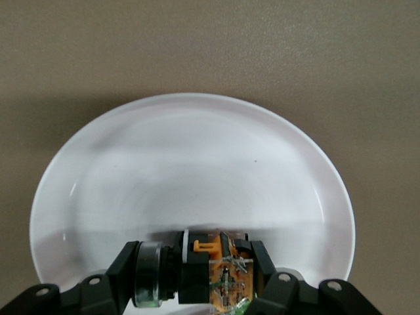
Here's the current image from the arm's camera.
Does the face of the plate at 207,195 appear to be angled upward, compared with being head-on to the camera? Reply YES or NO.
NO

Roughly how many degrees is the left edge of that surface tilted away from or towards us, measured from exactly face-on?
0°

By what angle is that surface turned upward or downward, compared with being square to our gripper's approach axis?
down by 10°

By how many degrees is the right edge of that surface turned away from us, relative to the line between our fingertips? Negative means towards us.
0

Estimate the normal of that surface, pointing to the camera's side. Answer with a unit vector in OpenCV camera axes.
(0.01, 0.29, -0.96)

